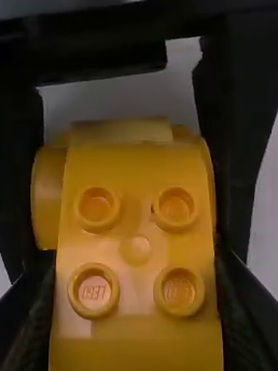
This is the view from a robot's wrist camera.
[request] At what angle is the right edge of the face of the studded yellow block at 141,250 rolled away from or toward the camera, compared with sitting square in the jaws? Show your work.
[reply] Normal (right, down, forward): x=0.02, y=-0.42, z=-0.91
Line between the fingertips: x=1.00, y=-0.01, z=0.00
Result: 2 degrees away
